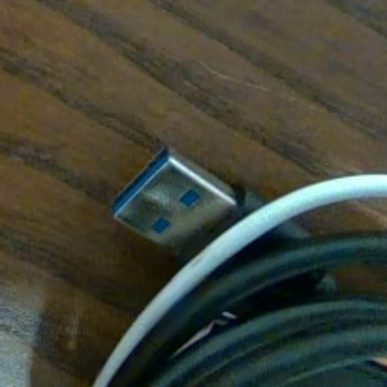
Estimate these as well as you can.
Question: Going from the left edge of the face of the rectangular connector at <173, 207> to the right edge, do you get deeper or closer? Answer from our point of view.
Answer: deeper

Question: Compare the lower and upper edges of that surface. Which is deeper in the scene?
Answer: the lower edge

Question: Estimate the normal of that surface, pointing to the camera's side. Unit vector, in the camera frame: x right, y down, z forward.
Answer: [0.29, 0.37, -0.88]

